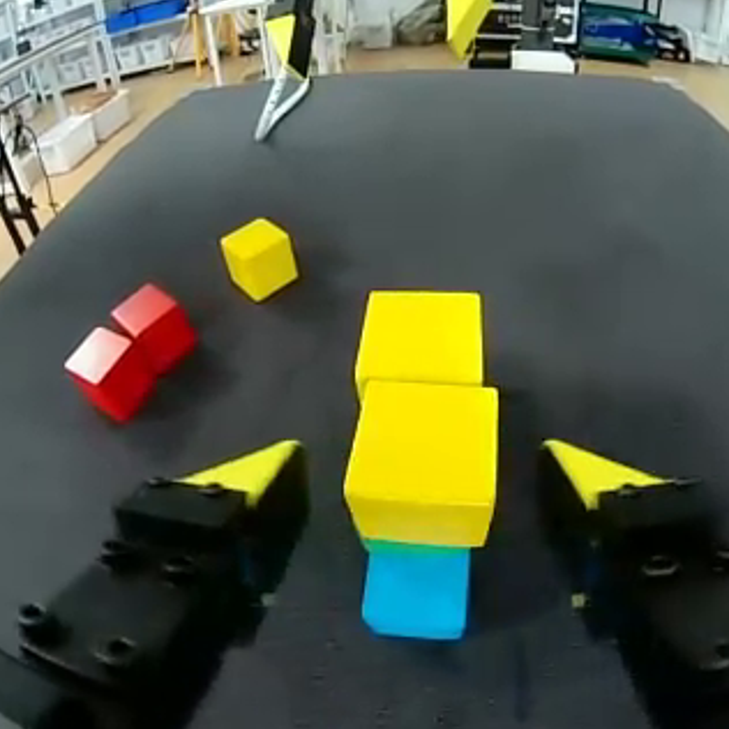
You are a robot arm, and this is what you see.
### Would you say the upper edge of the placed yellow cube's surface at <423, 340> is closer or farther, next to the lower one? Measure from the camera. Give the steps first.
Normal (right, down, forward): [-0.11, -0.62, -0.78]
Result: Farther.

